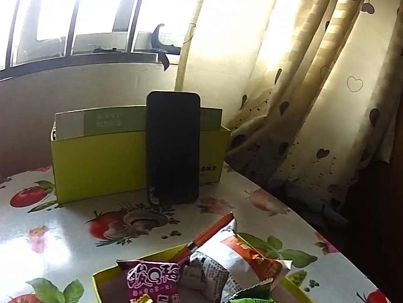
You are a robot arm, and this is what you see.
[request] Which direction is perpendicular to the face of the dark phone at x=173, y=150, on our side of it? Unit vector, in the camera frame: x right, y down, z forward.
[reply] x=0.41, y=0.00, z=-0.91
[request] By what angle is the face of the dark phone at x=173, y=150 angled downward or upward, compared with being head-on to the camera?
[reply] Upward by 1 deg
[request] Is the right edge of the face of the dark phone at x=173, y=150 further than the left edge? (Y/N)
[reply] Y
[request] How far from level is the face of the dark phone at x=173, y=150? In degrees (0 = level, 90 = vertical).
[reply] 70 deg
